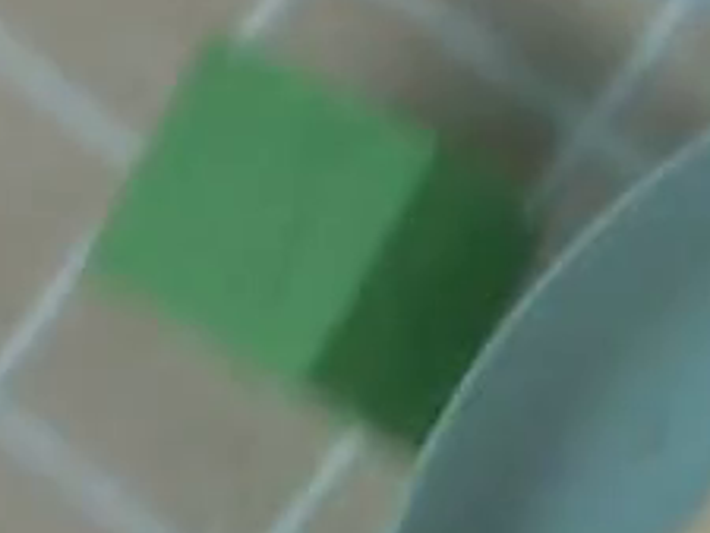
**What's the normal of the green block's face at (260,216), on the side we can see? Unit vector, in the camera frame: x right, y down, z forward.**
[-0.41, -0.29, -0.86]

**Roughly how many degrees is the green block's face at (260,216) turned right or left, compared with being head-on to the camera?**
27 deg left.

